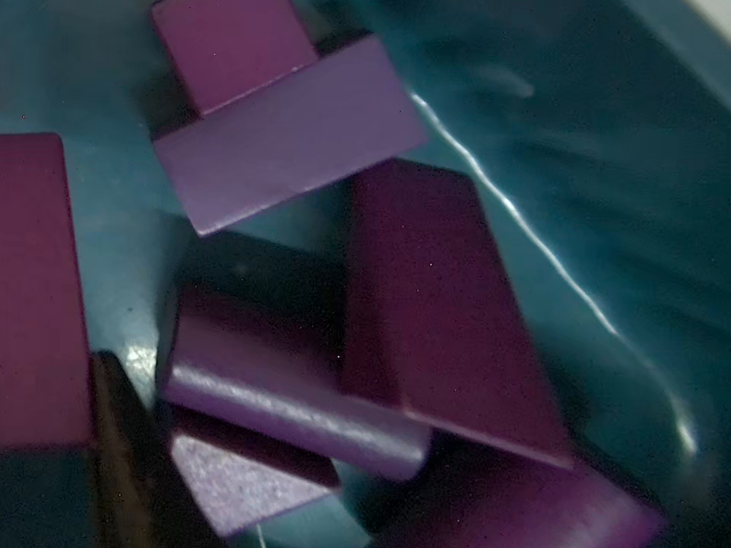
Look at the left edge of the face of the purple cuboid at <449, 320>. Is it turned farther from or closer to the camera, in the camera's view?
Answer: Closer
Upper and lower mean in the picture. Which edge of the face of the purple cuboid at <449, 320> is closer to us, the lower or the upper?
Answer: Lower
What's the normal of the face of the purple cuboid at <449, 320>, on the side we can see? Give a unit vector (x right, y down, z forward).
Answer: x=0.40, y=-0.40, z=-0.83
